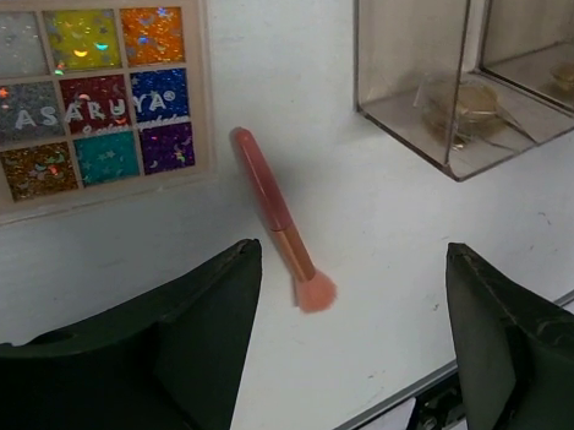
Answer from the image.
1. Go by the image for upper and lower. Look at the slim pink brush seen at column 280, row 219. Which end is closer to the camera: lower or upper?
the upper end
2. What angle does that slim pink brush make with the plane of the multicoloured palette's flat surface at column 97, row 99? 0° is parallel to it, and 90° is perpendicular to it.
0°
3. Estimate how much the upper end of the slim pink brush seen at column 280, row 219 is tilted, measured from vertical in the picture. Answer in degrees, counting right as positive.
-24
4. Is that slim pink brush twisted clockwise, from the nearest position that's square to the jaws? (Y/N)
N
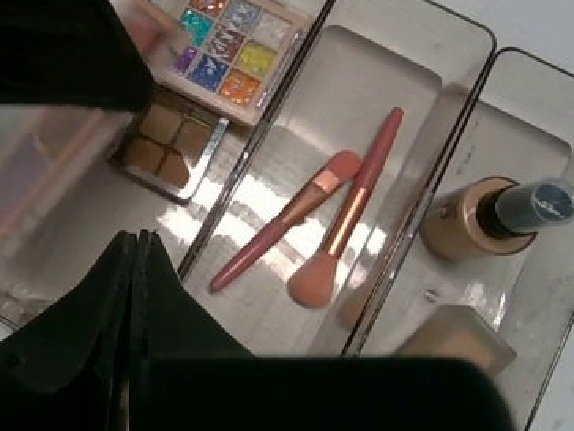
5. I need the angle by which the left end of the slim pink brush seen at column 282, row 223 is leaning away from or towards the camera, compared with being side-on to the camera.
towards the camera by 10°
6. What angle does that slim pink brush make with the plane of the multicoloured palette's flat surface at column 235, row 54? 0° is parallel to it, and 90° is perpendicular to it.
3°
